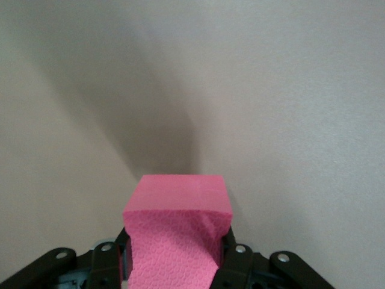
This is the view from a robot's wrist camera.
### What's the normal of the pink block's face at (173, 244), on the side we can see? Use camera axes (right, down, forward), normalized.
x=0.02, y=0.19, z=-0.98

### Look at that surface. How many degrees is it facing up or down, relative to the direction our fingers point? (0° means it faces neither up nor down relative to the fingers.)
down by 7 degrees

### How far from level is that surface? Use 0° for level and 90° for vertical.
13 degrees

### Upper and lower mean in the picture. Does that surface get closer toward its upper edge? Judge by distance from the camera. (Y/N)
Y

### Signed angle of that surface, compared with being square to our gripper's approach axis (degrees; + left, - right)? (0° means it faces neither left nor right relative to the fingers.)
-2

